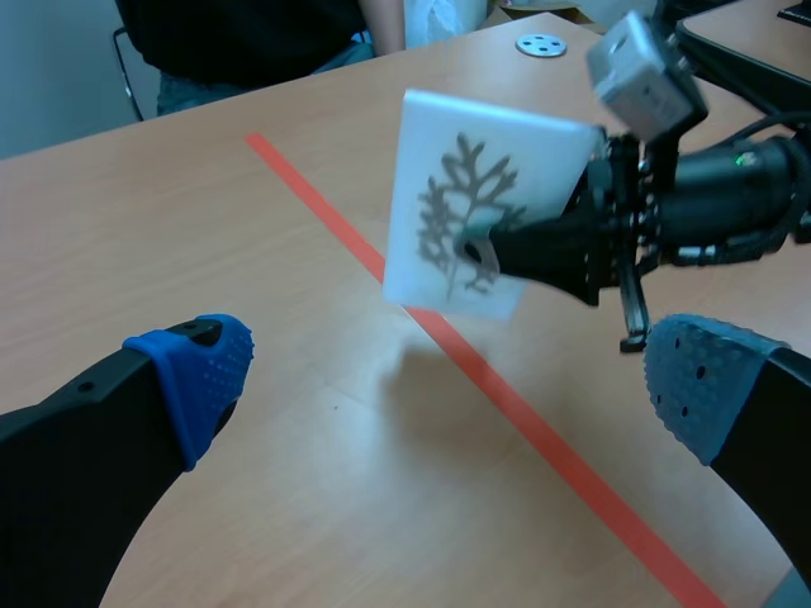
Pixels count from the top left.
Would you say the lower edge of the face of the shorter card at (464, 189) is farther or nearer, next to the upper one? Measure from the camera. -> Farther
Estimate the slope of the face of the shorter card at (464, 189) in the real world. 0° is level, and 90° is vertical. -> 87 degrees
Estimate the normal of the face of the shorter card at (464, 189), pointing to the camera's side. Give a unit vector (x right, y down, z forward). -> x=-0.17, y=0.71, z=-0.68
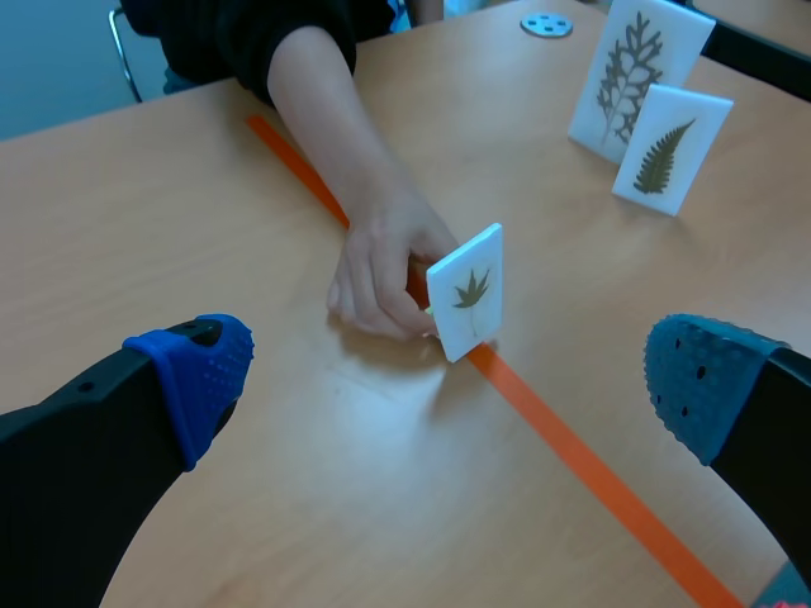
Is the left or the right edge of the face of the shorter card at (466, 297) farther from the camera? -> The right edge
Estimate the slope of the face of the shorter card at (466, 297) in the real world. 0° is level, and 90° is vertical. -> 81 degrees
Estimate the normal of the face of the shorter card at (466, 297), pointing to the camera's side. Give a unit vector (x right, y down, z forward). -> x=0.60, y=0.52, z=-0.61
